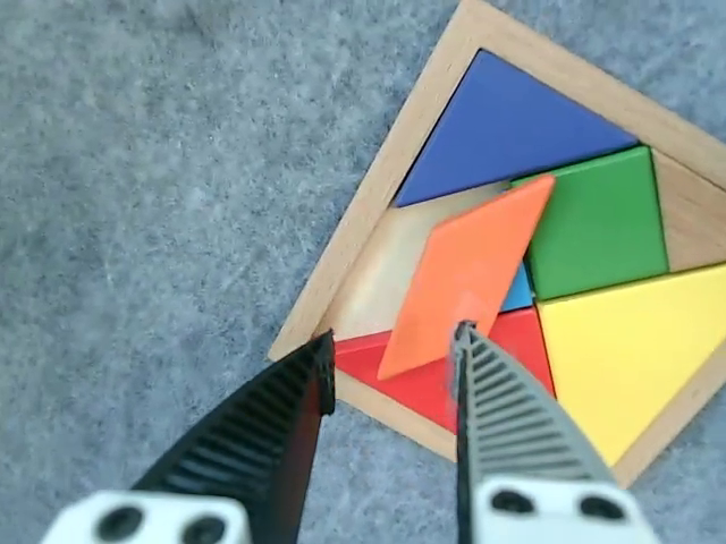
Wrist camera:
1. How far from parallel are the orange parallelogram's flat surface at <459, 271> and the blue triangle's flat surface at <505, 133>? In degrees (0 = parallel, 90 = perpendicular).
4°
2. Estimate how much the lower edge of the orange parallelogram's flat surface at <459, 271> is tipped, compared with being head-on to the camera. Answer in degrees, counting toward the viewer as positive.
-18
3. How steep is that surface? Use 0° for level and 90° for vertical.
3°
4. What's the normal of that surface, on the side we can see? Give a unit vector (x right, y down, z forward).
x=-0.13, y=0.31, z=-0.94
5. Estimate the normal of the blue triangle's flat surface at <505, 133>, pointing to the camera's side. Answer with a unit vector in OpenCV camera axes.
x=-0.15, y=0.25, z=-0.96
